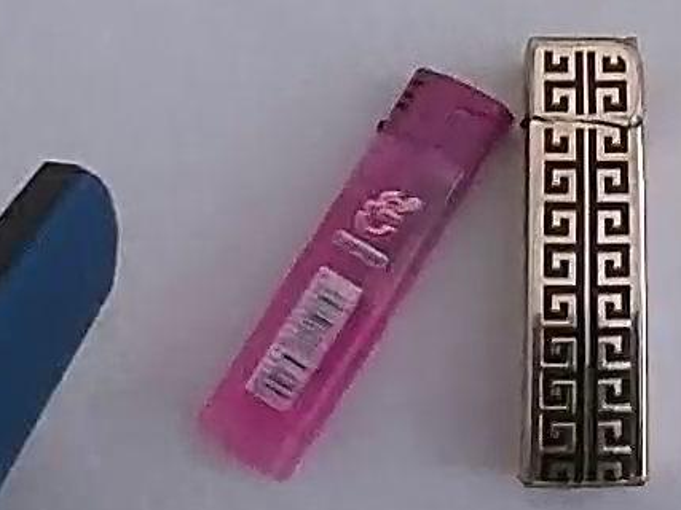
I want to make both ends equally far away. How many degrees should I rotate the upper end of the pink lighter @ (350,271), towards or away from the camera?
0°
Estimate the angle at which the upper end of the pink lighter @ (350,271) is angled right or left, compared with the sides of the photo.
31° right
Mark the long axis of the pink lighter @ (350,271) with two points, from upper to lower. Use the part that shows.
(465,80) and (235,459)
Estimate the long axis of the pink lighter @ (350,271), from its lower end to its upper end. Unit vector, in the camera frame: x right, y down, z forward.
x=0.52, y=-0.86, z=0.01
